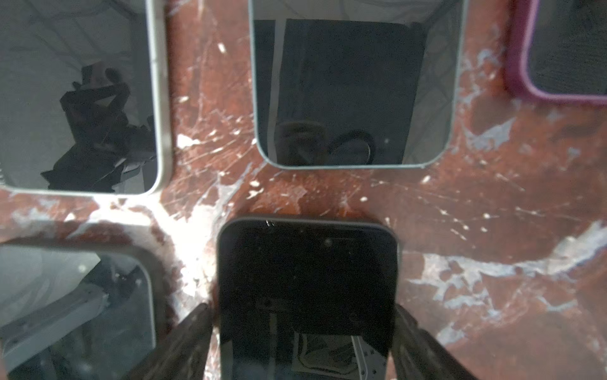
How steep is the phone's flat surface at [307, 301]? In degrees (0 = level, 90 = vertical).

1°

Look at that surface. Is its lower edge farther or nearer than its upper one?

farther

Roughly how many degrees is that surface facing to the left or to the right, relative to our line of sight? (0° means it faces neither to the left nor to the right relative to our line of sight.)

2° right

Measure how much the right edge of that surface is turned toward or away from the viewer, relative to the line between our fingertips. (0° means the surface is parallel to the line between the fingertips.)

2° toward

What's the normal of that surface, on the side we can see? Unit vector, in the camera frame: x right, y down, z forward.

(0.01, 0.16, -0.99)

